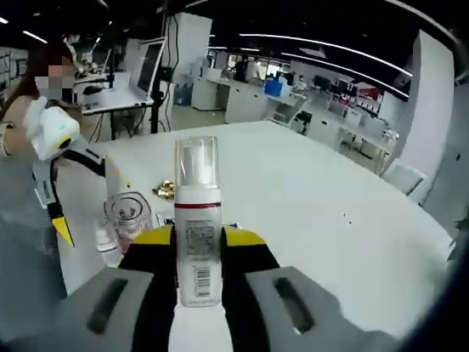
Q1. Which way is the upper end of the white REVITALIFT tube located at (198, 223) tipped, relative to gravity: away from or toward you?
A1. away from me

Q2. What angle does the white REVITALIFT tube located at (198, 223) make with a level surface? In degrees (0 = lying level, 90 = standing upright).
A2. 58 degrees

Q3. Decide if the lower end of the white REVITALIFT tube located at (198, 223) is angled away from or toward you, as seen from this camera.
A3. away from me

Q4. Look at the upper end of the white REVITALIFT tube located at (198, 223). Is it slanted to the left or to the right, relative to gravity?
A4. to the left

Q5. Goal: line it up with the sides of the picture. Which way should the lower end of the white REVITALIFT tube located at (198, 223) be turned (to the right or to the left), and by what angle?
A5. turn it to the left by 1 degree

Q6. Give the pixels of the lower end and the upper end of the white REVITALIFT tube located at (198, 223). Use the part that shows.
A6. (200, 306) and (196, 137)

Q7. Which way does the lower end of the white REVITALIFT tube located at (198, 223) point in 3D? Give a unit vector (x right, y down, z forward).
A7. (0.02, 1.00, 0.08)

